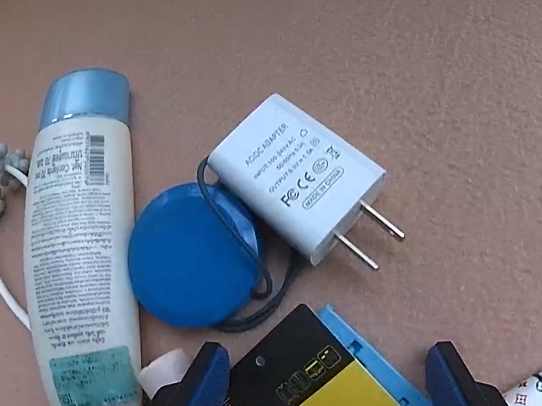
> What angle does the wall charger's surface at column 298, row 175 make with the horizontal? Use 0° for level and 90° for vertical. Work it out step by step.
Normal (right, down, forward): (-0.21, -0.29, -0.93)
Up: (-0.27, -0.26, -0.93)
Result: 4°.
